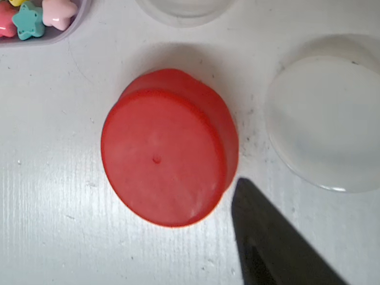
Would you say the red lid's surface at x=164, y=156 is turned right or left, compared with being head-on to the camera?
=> left
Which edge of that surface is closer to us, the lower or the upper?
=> upper
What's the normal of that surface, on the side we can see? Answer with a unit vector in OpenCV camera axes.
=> (-0.16, 0.34, -0.93)
